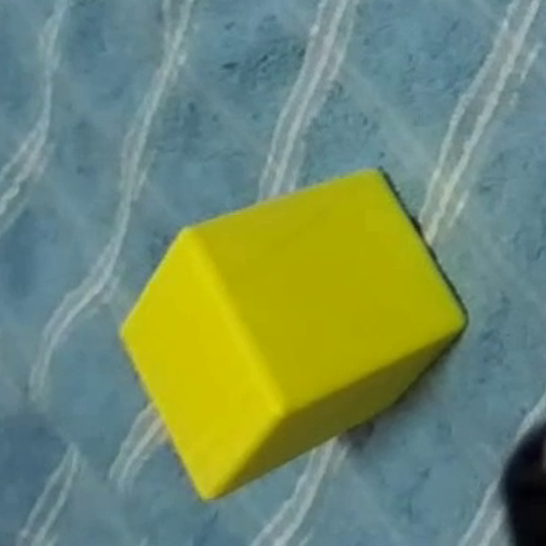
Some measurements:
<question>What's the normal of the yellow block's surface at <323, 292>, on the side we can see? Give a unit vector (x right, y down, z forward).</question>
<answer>x=0.29, y=-0.44, z=-0.85</answer>
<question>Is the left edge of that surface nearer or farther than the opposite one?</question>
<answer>Nearer.</answer>
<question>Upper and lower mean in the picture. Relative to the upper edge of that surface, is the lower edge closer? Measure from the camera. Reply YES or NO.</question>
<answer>YES</answer>
